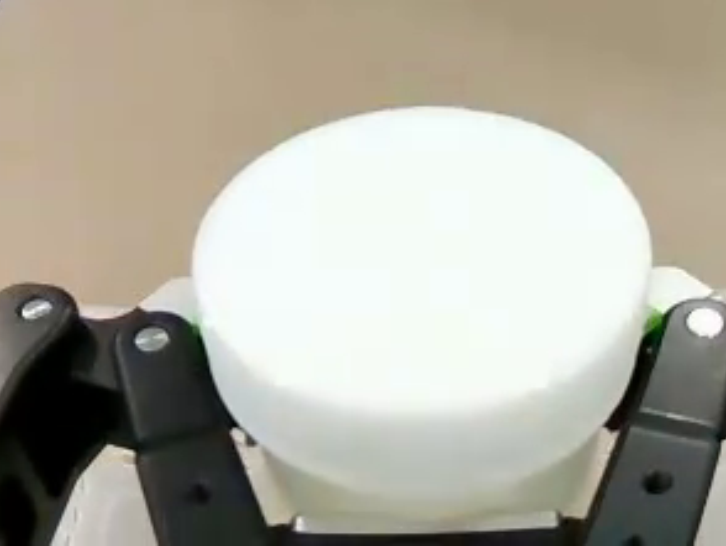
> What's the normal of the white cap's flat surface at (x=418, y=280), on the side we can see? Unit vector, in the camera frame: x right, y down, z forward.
(-0.07, -0.67, -0.74)
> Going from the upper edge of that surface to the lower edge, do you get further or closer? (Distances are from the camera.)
Closer
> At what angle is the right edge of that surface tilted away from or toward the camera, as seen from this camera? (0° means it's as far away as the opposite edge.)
2 degrees toward
